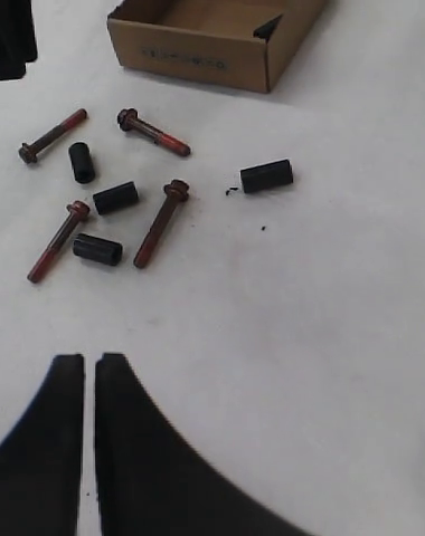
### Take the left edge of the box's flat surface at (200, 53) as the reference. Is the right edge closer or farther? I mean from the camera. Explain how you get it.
Normal (right, down, forward): x=-0.47, y=0.77, z=-0.44
Result: Closer

